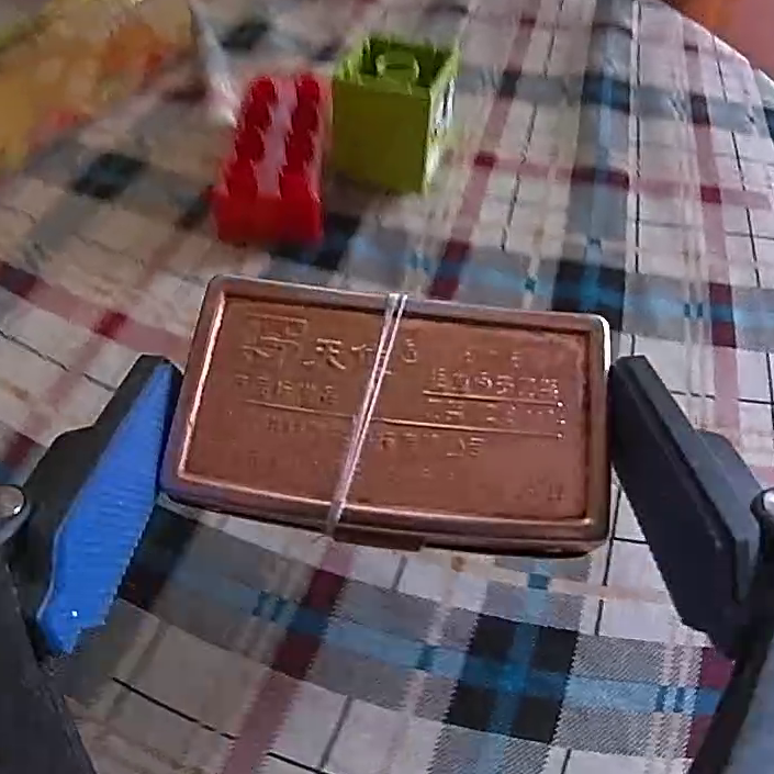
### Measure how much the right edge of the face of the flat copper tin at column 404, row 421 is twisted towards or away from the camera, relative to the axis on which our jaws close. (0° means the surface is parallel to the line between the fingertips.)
1° towards.

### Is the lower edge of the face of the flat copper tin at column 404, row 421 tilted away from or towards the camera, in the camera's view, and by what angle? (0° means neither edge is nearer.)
17° towards.

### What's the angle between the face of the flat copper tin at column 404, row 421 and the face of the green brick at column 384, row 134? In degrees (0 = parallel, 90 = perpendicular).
75°.

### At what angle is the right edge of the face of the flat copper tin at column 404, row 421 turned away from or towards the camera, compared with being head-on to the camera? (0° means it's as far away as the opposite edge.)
0°.

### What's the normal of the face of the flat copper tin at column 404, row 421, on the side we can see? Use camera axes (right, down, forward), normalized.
(-0.02, -0.35, -0.94)

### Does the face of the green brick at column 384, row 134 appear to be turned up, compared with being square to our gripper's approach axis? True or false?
False.

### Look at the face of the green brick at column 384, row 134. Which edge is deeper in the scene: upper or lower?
Lower.

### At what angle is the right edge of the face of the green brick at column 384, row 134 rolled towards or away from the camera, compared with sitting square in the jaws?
18° towards.

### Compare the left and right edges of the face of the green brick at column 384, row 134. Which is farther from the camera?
Left.

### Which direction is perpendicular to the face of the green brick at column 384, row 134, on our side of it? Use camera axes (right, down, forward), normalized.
(-0.31, 0.77, -0.56)

